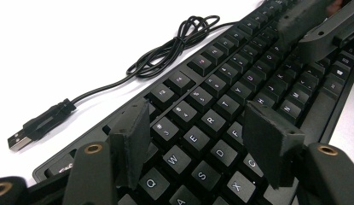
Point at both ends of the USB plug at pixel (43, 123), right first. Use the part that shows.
(71, 103) and (9, 147)

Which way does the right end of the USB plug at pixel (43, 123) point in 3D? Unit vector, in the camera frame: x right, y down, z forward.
(0.67, -0.63, 0.39)

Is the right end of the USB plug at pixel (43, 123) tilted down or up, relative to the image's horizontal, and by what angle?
35 degrees up.

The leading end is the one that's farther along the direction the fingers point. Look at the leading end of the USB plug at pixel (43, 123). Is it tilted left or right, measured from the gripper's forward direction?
Right.

